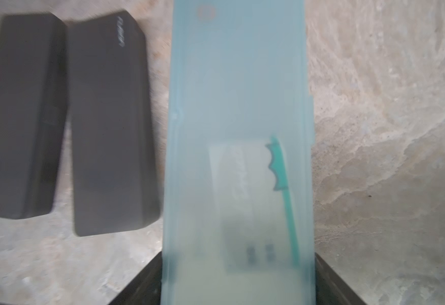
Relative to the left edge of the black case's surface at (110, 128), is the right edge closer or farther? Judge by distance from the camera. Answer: closer
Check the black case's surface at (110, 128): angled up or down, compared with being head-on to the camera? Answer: up
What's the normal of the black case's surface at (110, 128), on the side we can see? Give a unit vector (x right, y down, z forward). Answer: (-0.19, -0.13, -0.97)
